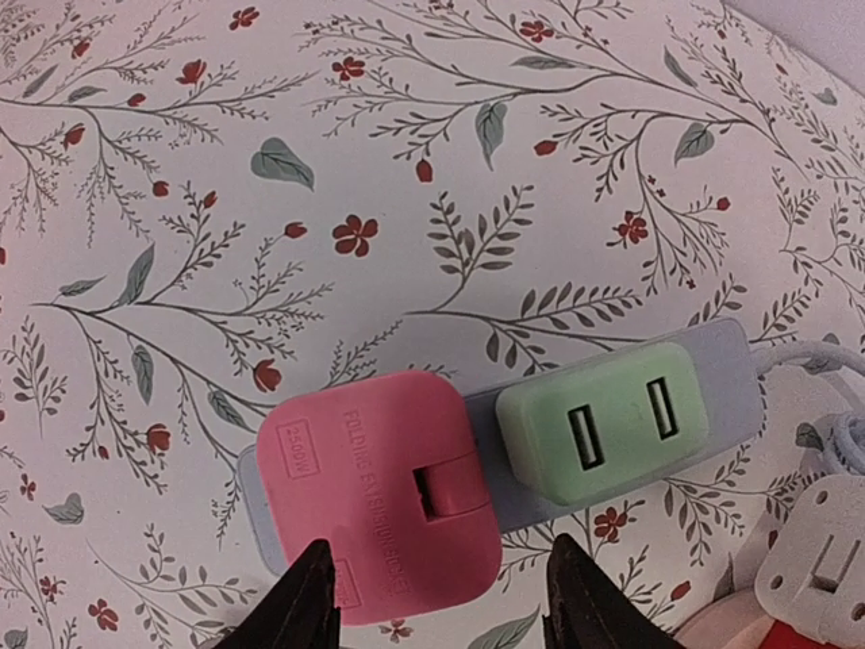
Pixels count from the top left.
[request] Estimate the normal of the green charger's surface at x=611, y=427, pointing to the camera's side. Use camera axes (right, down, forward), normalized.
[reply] [-0.01, -0.16, -0.99]
